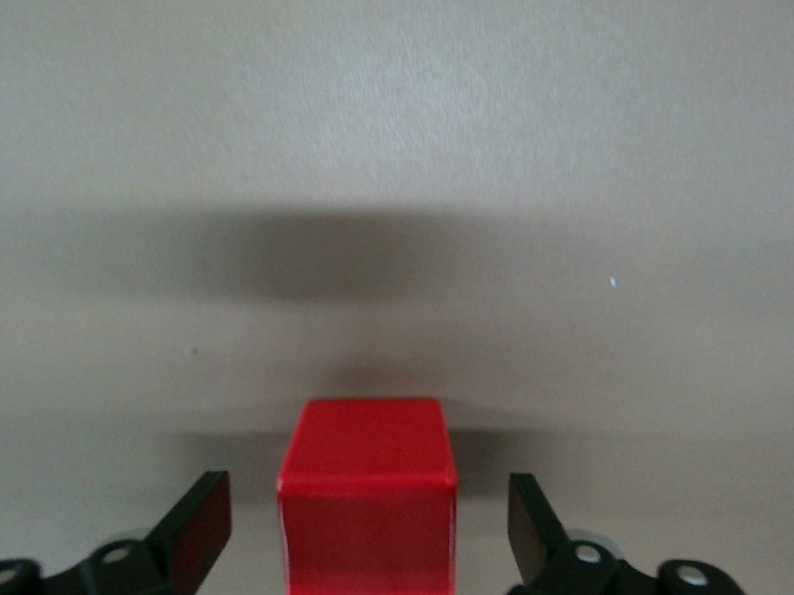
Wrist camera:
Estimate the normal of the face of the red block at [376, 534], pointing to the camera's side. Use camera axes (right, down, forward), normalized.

[0.02, 0.21, -0.98]

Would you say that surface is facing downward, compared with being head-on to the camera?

Yes

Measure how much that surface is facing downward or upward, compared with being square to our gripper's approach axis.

8° down

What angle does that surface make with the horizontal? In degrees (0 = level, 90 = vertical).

1°

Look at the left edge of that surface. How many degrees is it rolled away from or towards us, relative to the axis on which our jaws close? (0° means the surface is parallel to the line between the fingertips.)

2° towards

